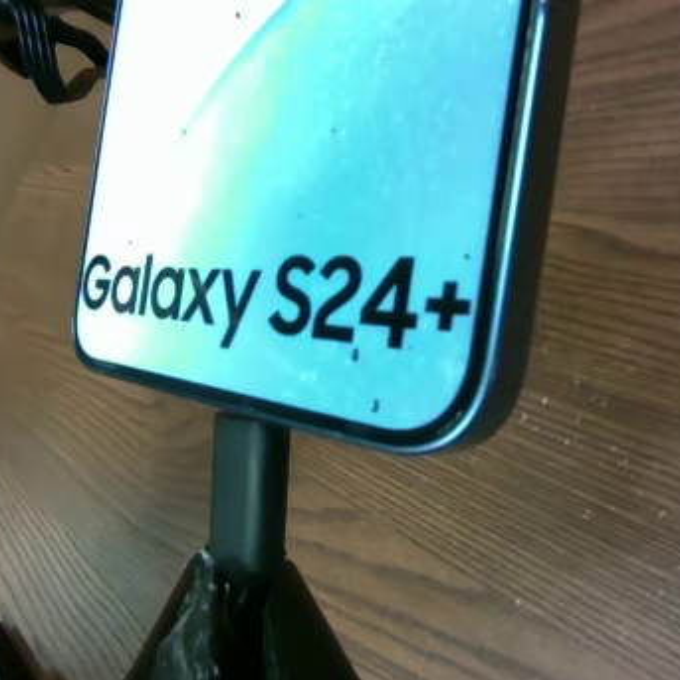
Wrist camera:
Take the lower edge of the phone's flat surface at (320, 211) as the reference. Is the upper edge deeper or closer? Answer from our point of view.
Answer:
deeper
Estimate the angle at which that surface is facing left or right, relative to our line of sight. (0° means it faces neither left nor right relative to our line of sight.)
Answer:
40° left
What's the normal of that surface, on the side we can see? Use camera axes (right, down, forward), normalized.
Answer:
(-0.60, -0.14, -0.79)
